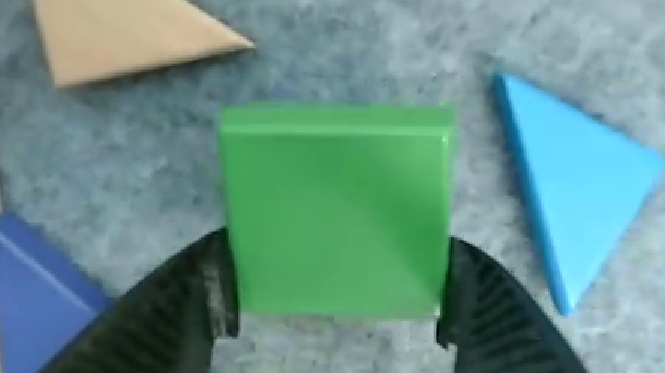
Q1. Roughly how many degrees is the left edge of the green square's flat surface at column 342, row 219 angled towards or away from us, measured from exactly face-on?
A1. away by 6°

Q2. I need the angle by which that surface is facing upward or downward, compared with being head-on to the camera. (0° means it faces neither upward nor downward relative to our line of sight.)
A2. down by 34°

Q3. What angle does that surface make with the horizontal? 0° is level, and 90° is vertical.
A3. 17°

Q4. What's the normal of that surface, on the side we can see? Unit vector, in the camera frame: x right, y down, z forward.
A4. [-0.09, 0.51, -0.85]

